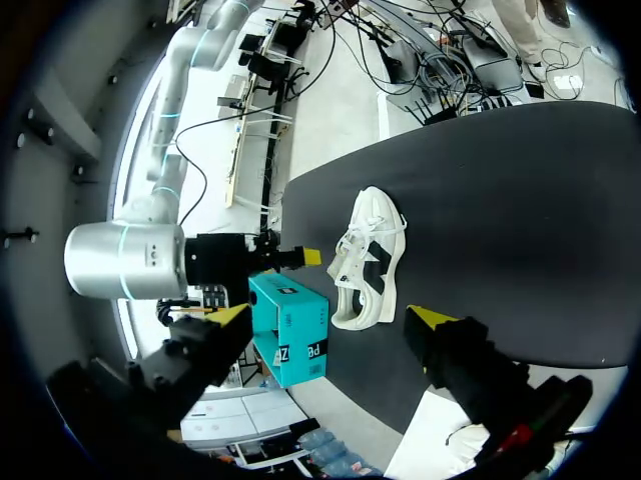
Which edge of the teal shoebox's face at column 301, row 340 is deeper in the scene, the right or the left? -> right
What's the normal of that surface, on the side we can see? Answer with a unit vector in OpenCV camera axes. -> [0.54, 0.04, -0.84]
